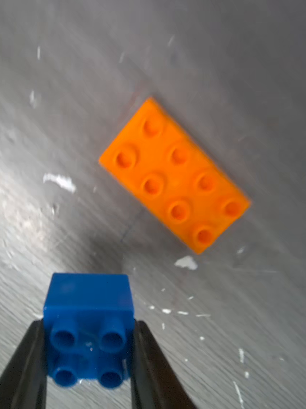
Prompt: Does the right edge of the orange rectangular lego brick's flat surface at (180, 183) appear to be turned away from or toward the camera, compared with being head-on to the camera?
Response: away

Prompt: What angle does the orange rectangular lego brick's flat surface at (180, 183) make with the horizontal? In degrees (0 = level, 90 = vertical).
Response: 1 deg

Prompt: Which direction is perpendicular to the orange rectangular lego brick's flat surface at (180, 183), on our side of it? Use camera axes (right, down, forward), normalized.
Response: (0.17, 0.29, -0.94)

